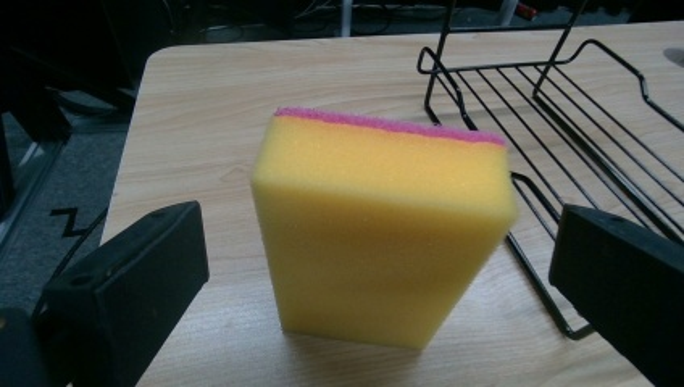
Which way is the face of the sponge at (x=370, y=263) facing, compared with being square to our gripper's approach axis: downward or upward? downward
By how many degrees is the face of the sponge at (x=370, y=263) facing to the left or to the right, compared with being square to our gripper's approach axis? 9° to the left
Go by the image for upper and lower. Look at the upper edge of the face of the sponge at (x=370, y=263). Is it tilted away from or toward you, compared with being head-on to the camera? toward me
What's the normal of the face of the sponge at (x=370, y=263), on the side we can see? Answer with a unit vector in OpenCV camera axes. x=-0.13, y=0.75, z=-0.65
